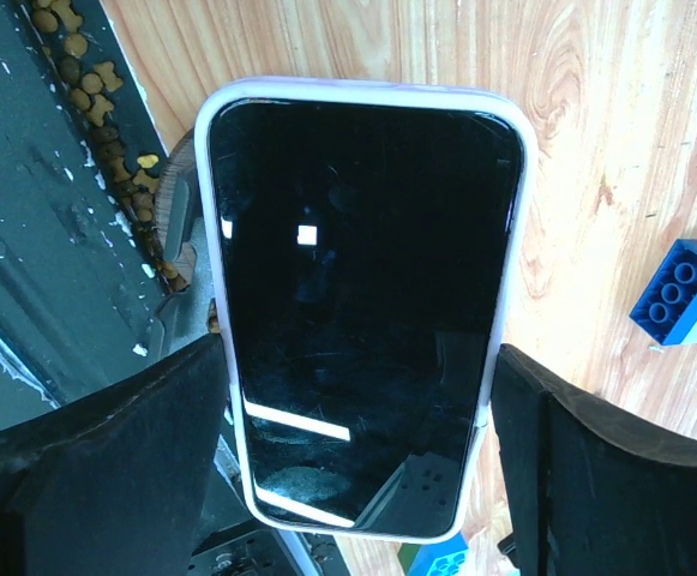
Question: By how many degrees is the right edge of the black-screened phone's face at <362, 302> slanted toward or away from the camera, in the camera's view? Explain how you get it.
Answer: Normal (right, down, forward): x=-0.14, y=0.50, z=-0.86
Result: 8 degrees toward

